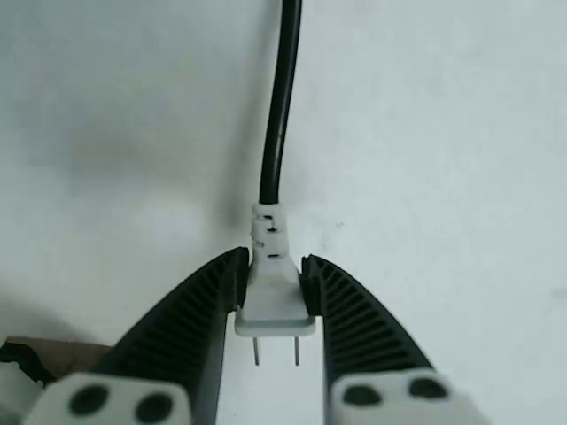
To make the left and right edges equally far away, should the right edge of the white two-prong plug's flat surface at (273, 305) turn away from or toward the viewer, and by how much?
Turn it 3 degrees away from the viewer

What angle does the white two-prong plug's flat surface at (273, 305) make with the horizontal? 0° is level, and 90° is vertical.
46 degrees

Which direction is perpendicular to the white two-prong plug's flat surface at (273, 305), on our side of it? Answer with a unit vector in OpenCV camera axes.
[-0.04, -0.28, -0.96]

